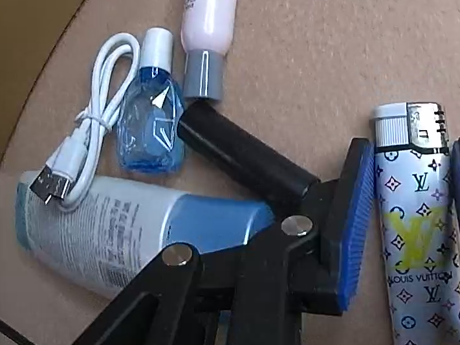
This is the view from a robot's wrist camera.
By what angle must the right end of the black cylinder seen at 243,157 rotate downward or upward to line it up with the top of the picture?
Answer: turn it upward by 36°
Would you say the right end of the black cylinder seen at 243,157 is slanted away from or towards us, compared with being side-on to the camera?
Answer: towards us
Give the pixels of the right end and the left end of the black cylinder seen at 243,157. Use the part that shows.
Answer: 306,200 and 183,112
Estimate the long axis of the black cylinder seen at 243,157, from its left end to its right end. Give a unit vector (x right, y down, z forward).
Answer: (0.75, 0.53, -0.39)
